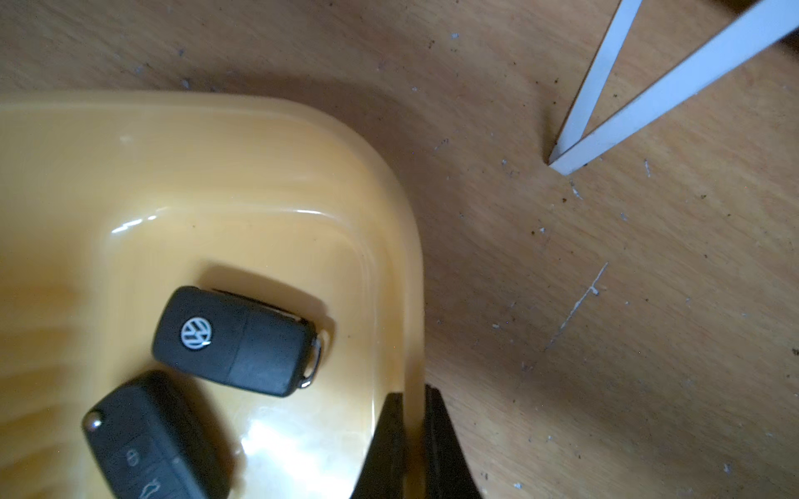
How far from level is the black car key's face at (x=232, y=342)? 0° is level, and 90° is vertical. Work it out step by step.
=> Normal (right, down, forward): (0.07, -0.03, -1.00)
Up: (0.08, -0.12, -0.99)
Result: 5 degrees.
